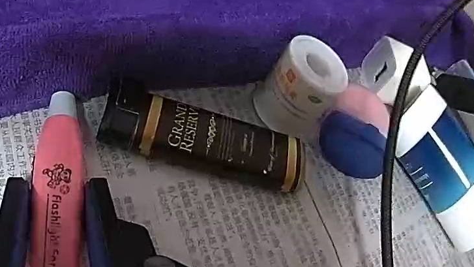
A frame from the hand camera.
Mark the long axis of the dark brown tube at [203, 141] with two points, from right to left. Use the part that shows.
[303, 170] and [102, 111]

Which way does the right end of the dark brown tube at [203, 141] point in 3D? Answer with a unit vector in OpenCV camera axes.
(0.91, 0.27, 0.31)

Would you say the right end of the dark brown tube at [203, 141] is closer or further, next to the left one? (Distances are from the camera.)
further

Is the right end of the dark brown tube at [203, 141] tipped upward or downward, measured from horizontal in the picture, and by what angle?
16° downward

